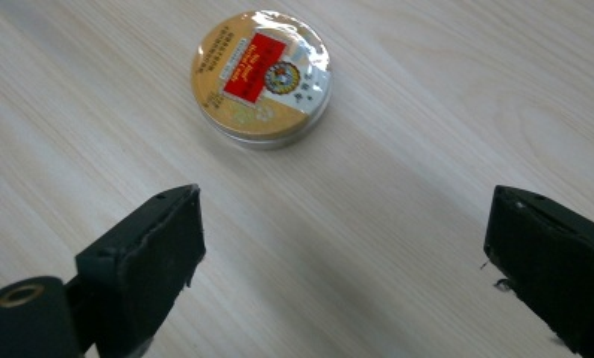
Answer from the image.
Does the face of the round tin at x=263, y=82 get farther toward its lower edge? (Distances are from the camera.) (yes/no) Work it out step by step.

Normal (right, down, forward): (-0.05, -0.25, -0.97)
Result: no

